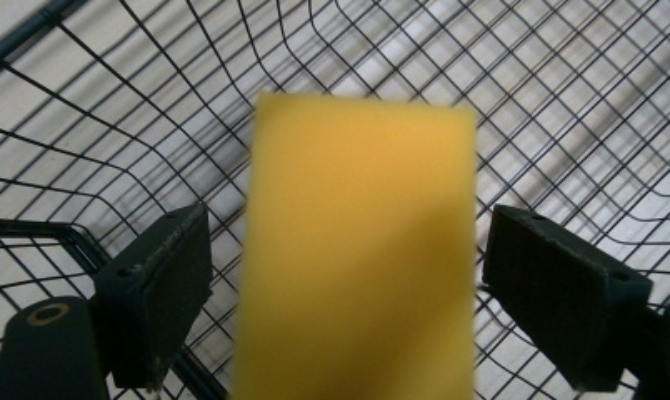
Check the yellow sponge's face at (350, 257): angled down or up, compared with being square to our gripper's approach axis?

up

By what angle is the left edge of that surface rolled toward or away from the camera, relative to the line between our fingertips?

2° toward

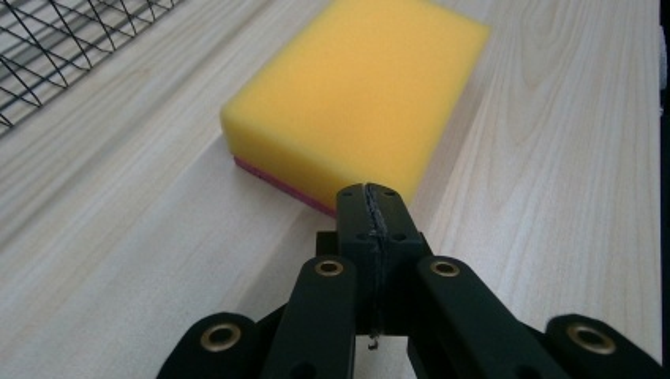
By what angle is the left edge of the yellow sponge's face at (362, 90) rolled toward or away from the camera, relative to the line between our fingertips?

6° toward

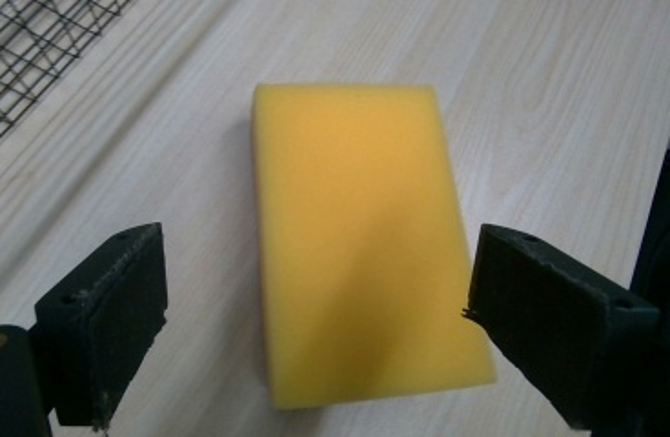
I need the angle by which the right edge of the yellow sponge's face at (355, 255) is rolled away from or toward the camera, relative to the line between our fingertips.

7° away

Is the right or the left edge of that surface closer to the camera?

left

